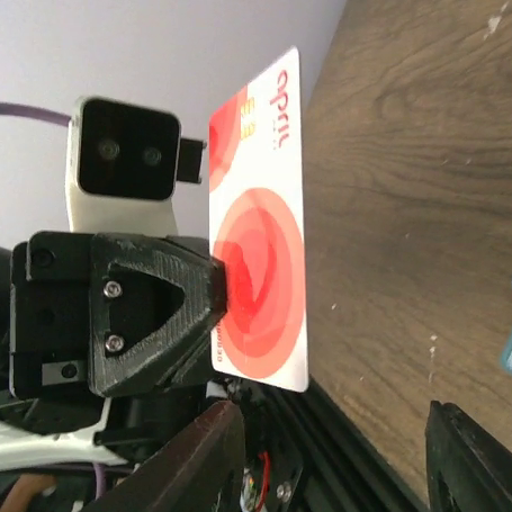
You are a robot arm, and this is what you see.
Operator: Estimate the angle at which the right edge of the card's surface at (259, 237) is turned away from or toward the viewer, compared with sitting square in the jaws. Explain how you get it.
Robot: Normal (right, down, forward): x=-0.86, y=-0.03, z=-0.50
Line between the fingertips: x=0.98, y=0.00, z=-0.18
Result: Toward by 49 degrees
